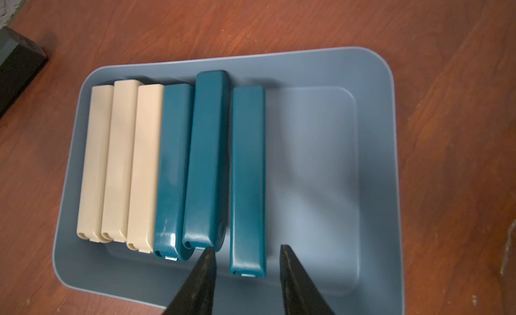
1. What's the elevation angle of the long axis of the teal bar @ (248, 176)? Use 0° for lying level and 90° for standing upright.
0°
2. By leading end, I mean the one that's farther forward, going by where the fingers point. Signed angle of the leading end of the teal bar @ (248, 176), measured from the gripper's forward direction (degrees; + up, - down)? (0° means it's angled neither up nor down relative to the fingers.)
55
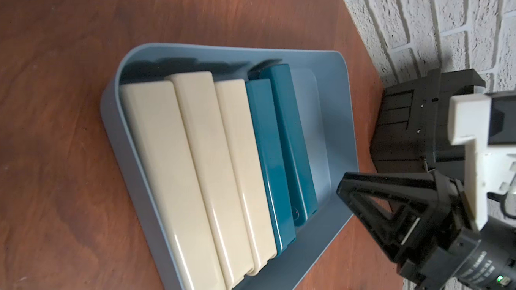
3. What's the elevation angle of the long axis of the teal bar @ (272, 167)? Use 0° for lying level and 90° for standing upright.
0°
